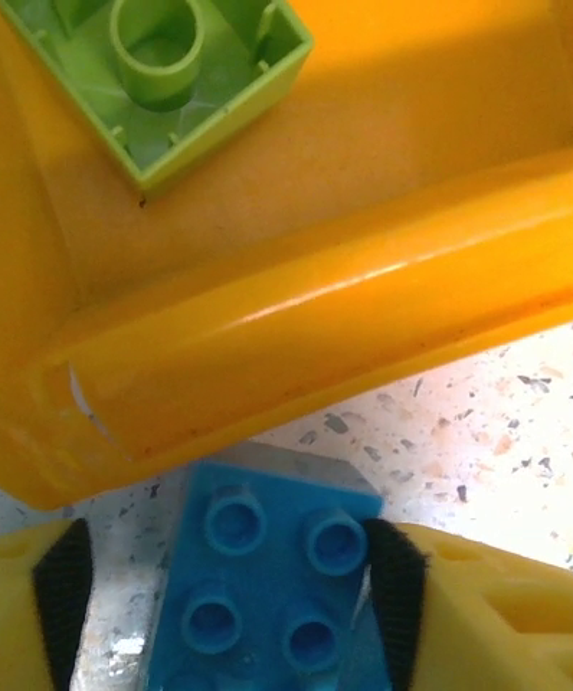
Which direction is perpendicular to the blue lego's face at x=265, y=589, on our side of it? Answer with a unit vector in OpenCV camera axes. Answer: [0.12, 0.05, -0.99]
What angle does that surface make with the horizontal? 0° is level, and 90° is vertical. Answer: 5°.
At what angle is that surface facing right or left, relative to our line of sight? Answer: 5° right.
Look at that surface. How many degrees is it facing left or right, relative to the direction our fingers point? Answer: 2° right.
